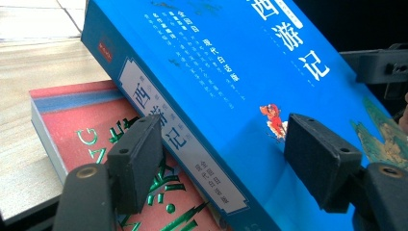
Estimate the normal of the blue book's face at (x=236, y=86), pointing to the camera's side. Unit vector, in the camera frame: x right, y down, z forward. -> x=0.42, y=-0.45, z=-0.79
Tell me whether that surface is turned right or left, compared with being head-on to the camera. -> Right.
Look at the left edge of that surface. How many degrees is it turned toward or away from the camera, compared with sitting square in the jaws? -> Toward the camera by 25 deg.
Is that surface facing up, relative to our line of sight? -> Yes.
